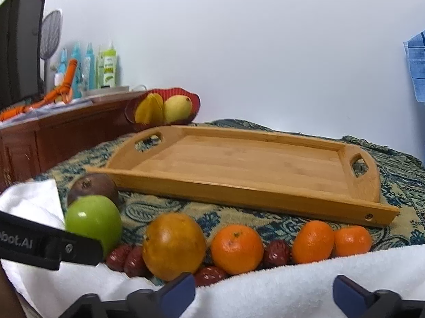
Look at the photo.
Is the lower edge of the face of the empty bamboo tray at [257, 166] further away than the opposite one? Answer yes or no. no
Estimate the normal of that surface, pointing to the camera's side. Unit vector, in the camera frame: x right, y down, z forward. (-0.02, -0.95, -0.32)
